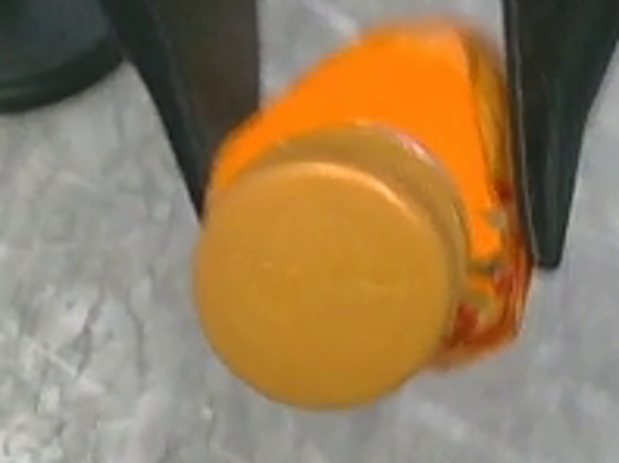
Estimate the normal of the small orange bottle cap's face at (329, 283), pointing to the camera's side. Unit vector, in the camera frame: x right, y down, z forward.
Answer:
[-0.18, 0.24, -0.95]
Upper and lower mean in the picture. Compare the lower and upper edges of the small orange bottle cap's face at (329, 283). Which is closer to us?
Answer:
Upper.
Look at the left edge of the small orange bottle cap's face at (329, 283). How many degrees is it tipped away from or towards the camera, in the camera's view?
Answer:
Away by 10°.
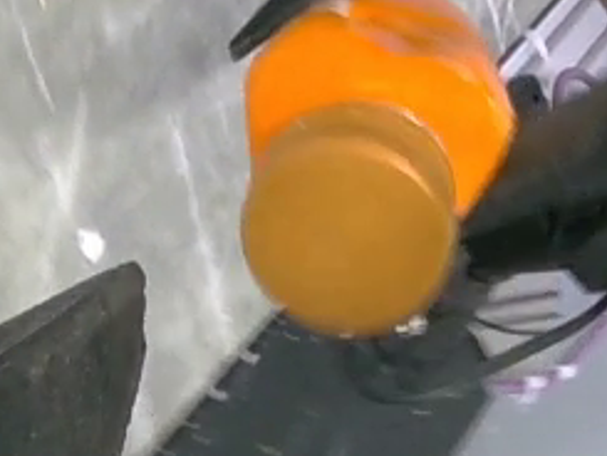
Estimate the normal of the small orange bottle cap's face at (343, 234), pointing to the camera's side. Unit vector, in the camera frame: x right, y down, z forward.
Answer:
[-0.14, 0.41, -0.90]
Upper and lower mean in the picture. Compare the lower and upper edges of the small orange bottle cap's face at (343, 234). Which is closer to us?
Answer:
Upper.
